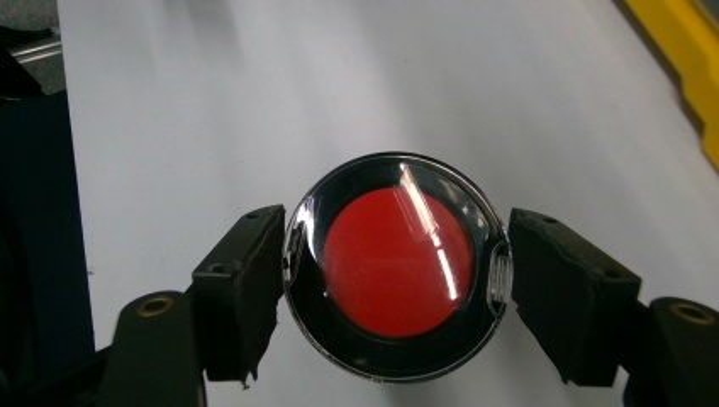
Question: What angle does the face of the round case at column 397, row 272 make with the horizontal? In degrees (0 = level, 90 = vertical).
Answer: 3 degrees.

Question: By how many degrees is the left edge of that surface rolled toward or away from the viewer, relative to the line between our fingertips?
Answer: Away from the viewer by 1 degree.

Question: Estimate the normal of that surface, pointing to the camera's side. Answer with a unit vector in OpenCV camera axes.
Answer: x=-0.01, y=-0.26, z=-0.96

